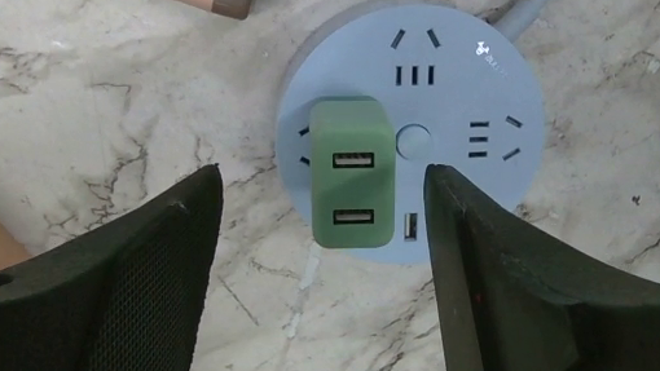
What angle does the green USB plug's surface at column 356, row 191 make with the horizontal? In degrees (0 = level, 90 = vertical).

7 degrees

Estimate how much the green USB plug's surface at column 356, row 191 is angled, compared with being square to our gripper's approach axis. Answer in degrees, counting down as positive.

-39

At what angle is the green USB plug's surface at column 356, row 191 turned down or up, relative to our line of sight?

down by 20 degrees

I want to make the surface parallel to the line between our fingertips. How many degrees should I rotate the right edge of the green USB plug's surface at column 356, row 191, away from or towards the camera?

0 degrees

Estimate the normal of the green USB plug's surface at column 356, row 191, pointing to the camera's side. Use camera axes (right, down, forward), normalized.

[-0.03, 0.33, -0.94]

